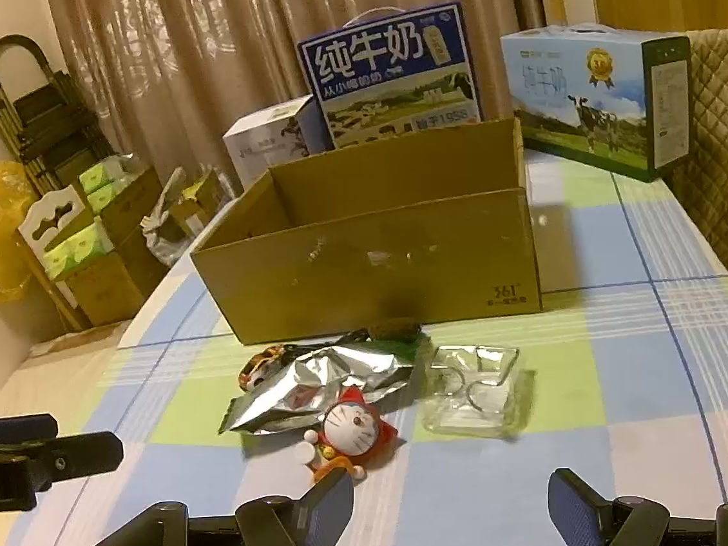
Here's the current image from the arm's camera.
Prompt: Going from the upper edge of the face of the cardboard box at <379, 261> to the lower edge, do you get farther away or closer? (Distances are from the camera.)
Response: Farther away.

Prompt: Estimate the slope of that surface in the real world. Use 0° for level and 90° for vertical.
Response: 88 deg.

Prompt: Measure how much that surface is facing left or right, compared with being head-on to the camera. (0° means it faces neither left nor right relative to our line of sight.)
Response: Left by 14 deg.

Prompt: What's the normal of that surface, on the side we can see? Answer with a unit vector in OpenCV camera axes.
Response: x=-0.22, y=0.58, z=-0.79

